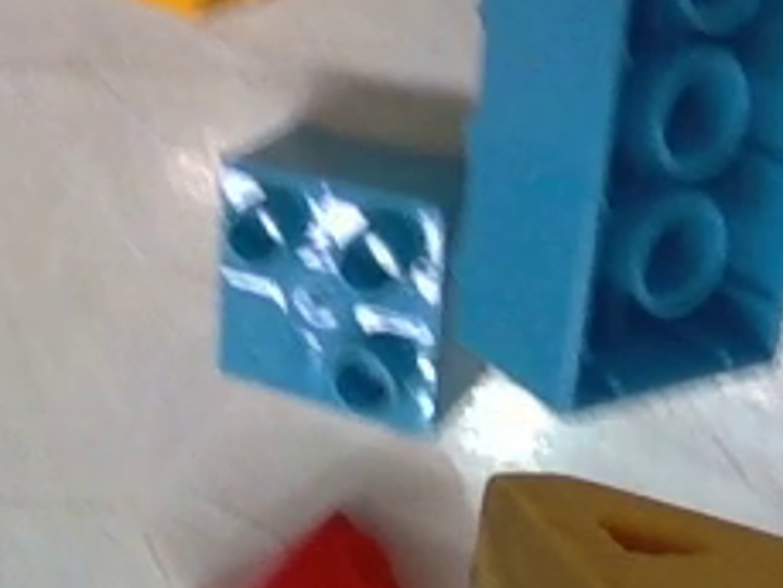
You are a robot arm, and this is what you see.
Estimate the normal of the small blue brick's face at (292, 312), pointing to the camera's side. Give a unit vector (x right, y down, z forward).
x=-0.41, y=0.33, z=-0.85
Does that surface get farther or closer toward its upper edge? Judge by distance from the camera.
closer
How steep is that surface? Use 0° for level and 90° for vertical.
1 degree
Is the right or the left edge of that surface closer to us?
right
